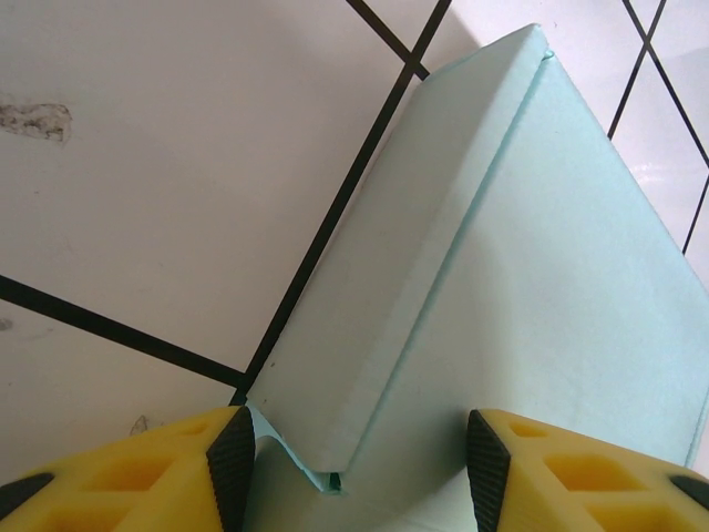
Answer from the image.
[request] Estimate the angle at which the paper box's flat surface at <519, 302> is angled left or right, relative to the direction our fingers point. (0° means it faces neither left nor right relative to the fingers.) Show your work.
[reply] Normal (right, down, forward): [0.55, 0.06, -0.83]
Fingers: [0.00, -0.44, 0.90]
Result: Right by 36 degrees
